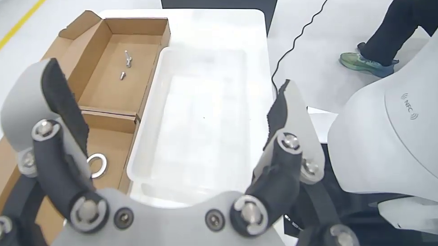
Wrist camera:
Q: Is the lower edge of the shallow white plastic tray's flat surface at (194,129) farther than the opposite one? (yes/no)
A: No.
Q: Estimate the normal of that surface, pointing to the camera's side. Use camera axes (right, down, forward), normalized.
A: x=0.05, y=-0.42, z=-0.91
